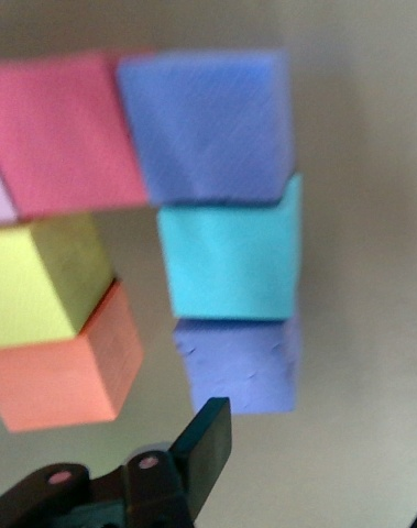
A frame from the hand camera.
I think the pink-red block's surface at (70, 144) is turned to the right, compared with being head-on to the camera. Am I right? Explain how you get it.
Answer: Normal (right, down, forward): [-0.24, 0.47, -0.85]
Result: no
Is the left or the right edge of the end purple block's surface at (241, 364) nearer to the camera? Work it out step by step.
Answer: Normal (right, down, forward): [-0.25, 0.44, -0.87]
Result: the right edge
